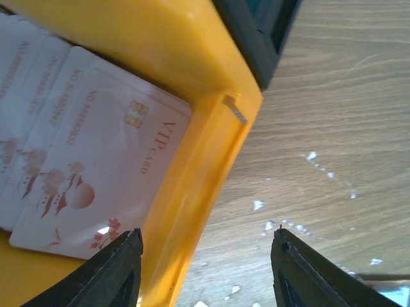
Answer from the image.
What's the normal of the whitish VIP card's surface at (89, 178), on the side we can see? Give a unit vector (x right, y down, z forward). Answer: (0.29, 0.06, -0.96)
